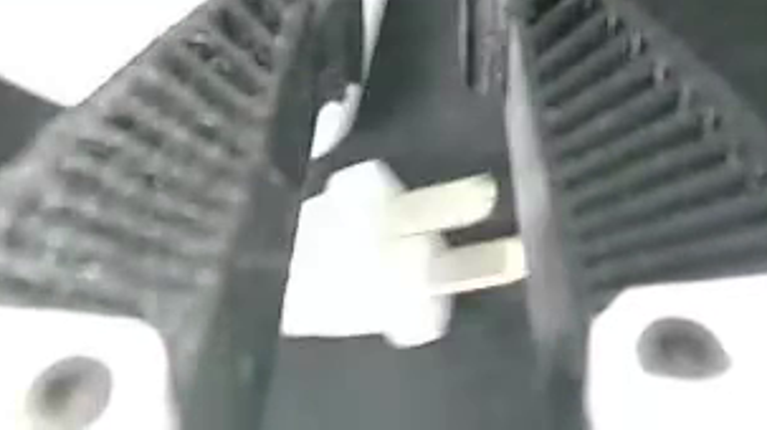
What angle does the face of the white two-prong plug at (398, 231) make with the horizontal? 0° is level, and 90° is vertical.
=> 6°
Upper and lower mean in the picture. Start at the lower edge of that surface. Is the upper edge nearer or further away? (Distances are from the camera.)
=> Nearer
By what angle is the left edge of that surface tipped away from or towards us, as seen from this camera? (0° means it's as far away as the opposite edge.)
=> 3° away
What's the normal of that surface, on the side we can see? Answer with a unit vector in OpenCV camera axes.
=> [-0.06, 0.26, -0.96]
